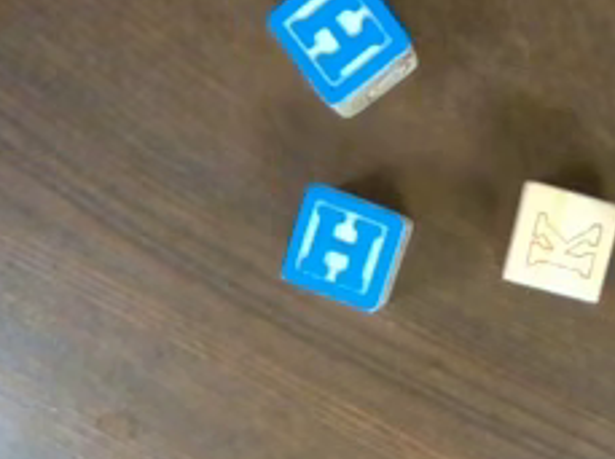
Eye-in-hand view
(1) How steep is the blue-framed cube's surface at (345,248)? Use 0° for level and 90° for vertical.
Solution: 1°
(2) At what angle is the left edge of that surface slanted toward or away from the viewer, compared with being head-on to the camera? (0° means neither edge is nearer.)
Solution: 10° away
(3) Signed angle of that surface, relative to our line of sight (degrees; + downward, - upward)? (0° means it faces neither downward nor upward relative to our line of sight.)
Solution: 1
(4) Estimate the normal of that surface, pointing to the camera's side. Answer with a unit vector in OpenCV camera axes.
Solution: (-0.21, 0.00, -0.98)
